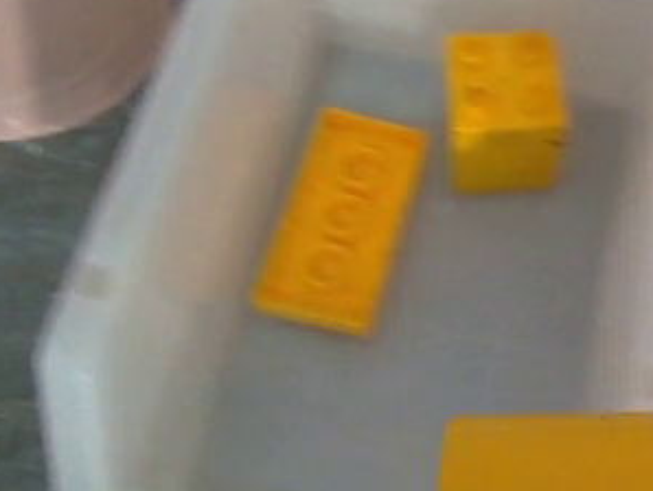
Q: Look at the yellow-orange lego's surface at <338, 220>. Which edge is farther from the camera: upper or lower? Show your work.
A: Normal (right, down, forward): (-0.09, -0.36, -0.93)
Result: upper
